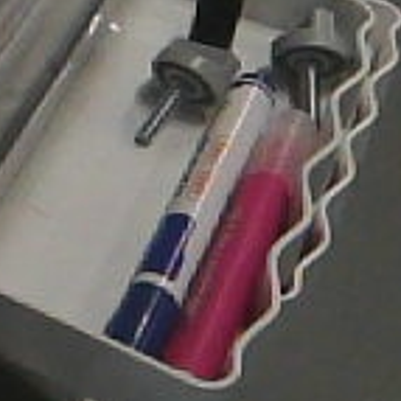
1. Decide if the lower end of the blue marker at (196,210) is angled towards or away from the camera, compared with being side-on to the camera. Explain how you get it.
Ends: lower (130,348); upper (262,73)
Axis, upper to lower (right, down, forward): [-0.29, 0.61, -0.74]
Result: Towards the camera
